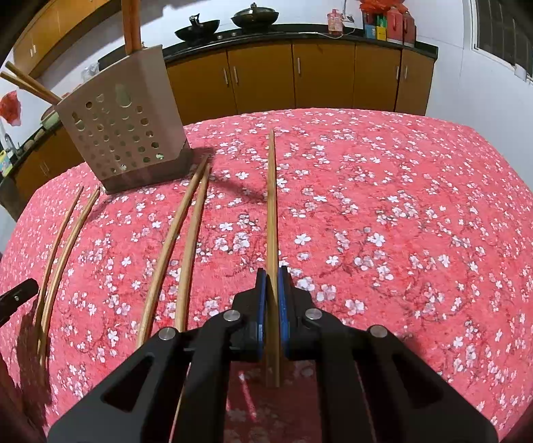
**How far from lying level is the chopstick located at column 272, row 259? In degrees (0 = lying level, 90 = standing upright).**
2°

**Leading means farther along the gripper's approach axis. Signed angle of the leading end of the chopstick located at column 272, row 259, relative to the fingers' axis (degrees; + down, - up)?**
-34

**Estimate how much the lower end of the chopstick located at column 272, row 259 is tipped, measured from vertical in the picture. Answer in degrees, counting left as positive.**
0

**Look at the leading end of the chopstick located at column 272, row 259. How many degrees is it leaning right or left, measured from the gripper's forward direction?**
0°

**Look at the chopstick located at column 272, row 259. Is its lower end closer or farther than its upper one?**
closer

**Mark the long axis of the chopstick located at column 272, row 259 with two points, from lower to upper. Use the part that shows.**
column 274, row 387 and column 271, row 129

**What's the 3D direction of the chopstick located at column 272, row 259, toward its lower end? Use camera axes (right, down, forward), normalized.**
[-0.01, 0.75, -0.66]

